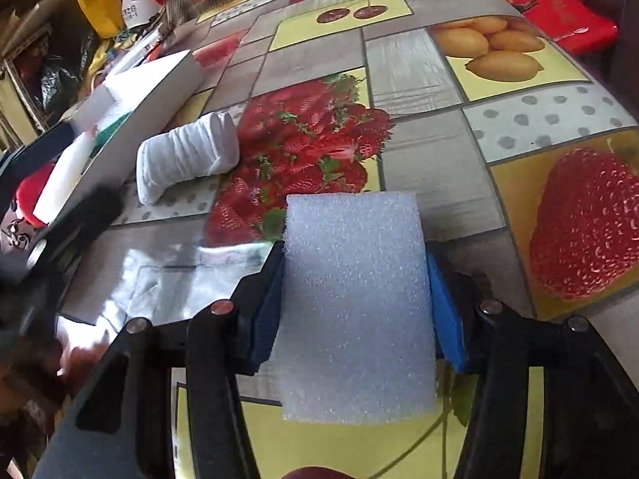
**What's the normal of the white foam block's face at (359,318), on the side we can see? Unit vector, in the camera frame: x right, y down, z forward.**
x=-0.16, y=-0.37, z=-0.91

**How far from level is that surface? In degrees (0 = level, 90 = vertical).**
13 degrees

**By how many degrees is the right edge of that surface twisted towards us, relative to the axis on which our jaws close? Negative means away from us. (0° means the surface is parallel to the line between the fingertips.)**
3

